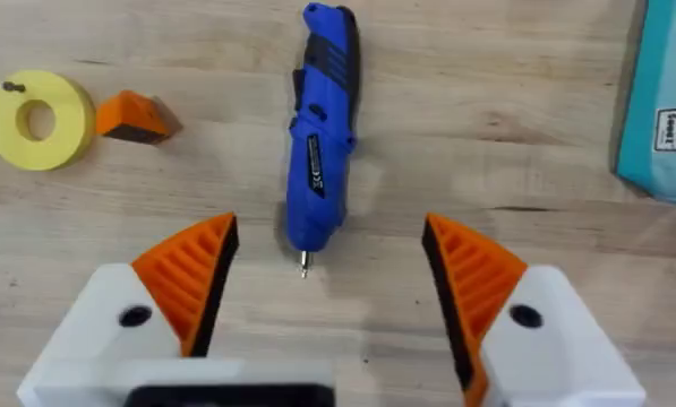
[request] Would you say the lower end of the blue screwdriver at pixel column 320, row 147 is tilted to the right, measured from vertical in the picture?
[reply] no
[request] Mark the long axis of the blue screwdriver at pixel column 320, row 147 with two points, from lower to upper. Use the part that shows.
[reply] column 302, row 277 and column 341, row 6
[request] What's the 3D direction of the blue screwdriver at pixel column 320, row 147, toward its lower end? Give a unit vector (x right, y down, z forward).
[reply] x=-0.14, y=0.99, z=0.02
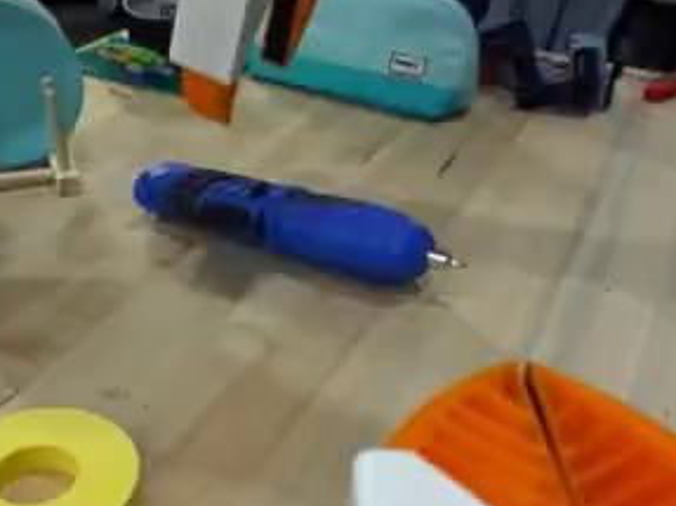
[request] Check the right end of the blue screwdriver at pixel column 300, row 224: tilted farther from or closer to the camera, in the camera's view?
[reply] closer
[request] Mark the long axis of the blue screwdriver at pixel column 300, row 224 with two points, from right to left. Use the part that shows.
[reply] column 462, row 266 and column 135, row 181
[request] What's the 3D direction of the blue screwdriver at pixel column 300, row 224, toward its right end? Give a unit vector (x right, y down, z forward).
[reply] x=0.90, y=0.24, z=-0.37
